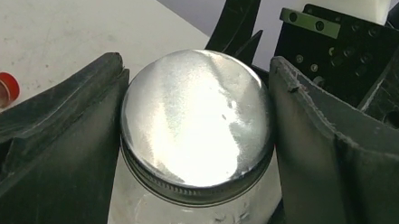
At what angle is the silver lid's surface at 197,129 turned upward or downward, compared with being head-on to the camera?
up by 26°
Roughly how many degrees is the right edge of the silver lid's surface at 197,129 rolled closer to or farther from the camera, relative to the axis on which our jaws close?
farther by 3°
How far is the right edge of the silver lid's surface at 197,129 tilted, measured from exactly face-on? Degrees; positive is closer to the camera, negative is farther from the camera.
-1
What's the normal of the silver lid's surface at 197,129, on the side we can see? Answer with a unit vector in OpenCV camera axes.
[0.02, -0.48, -0.88]
